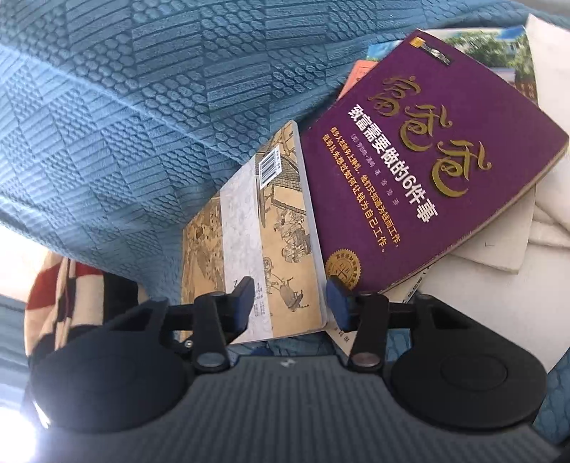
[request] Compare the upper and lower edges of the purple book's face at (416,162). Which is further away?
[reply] Upper.
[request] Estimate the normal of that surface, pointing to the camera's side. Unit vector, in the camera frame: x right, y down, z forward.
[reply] (-0.71, -0.22, -0.67)
